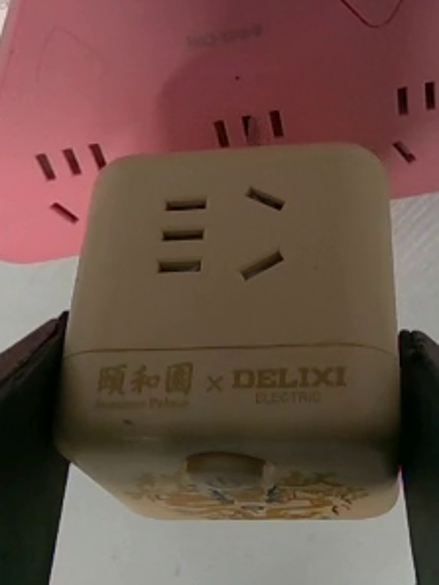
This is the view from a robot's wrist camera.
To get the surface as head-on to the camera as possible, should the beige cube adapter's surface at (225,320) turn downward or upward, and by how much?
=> turn it 27° down
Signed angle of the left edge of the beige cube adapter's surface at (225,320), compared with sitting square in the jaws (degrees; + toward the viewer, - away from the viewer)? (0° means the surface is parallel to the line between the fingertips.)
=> -6
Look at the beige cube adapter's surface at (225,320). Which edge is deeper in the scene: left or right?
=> left
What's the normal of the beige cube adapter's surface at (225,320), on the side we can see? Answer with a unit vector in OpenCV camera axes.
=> (-0.16, -0.49, -0.86)
